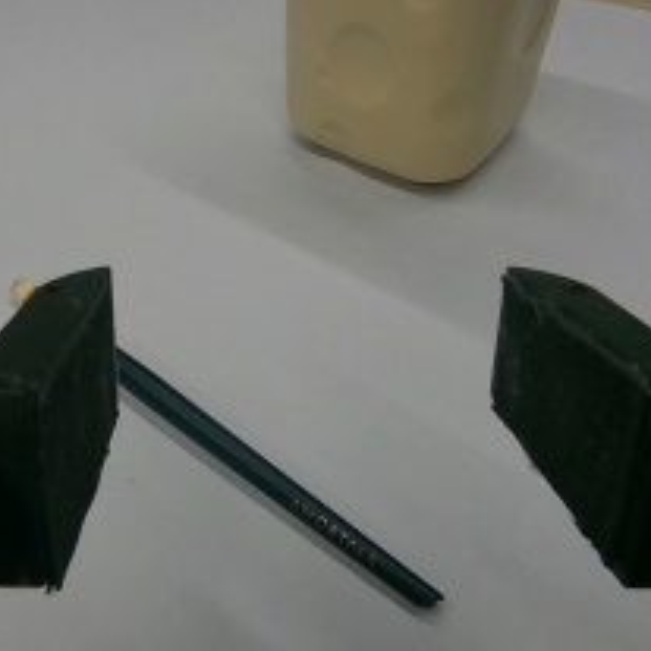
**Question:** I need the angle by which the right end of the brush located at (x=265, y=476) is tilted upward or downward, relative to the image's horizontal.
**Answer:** Downward by 37 degrees.

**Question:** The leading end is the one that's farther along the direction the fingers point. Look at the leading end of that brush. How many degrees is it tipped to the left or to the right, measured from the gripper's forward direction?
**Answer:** To the left by 51 degrees.

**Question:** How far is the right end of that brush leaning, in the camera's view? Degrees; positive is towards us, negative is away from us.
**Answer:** 20

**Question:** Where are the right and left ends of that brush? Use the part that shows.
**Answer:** (x=437, y=607) and (x=111, y=359)

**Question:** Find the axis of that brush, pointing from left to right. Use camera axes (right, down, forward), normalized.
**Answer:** x=0.80, y=0.47, z=-0.36

